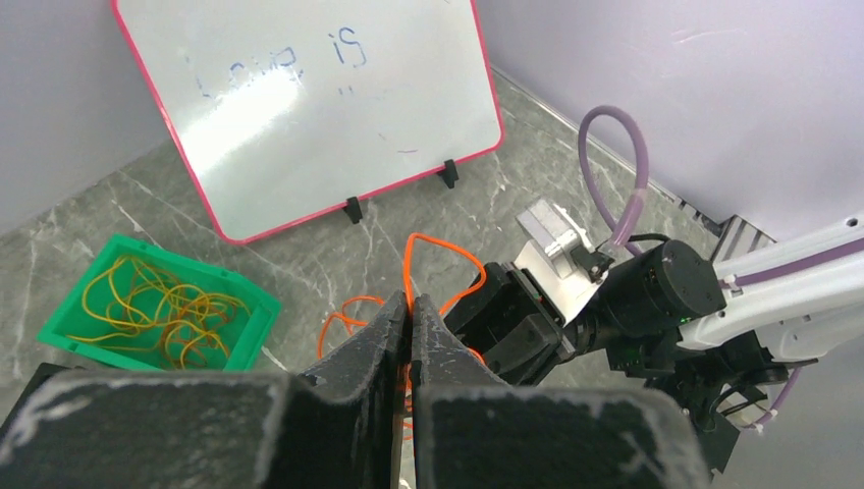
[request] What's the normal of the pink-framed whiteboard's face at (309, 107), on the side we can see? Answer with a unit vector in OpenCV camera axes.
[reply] x=0.39, y=0.20, z=-0.90
